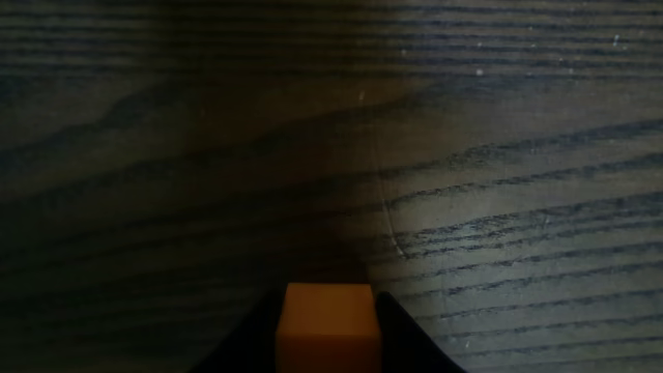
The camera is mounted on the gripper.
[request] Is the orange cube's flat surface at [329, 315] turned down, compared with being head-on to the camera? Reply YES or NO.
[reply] NO
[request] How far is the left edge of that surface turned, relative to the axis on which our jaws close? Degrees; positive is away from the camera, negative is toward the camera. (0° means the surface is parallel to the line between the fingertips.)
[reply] -1
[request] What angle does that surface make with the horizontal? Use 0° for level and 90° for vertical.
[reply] 84 deg
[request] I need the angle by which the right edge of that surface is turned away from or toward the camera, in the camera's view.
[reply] away from the camera by 1 deg
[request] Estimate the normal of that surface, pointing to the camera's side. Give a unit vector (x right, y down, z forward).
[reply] (0.01, -0.96, -0.27)
